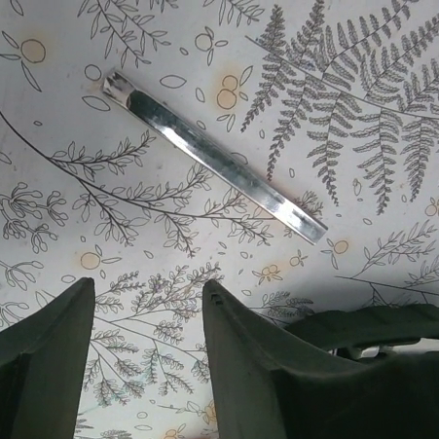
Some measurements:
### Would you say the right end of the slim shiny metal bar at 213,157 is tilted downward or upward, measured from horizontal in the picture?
Down.

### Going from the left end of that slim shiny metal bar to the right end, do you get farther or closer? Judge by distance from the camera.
Farther.

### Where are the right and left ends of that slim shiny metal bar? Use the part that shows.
321,237 and 105,78

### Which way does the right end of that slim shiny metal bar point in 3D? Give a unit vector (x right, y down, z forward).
x=0.73, y=0.49, z=0.47

